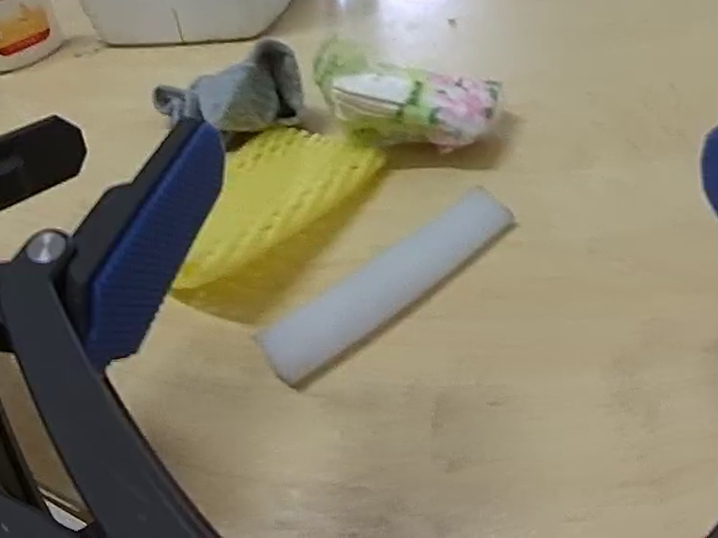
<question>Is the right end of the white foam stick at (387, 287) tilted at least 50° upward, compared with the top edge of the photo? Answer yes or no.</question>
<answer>No</answer>
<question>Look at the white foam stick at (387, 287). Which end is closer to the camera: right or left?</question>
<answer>Left</answer>
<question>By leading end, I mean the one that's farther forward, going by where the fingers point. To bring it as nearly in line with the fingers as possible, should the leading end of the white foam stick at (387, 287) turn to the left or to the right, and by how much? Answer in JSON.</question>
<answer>{"turn": "left", "degrees": 45}</answer>
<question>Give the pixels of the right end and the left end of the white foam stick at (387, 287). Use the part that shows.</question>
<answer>(501, 200) and (268, 365)</answer>
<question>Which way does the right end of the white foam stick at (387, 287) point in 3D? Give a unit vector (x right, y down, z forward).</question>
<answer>(0.78, -0.56, 0.27)</answer>
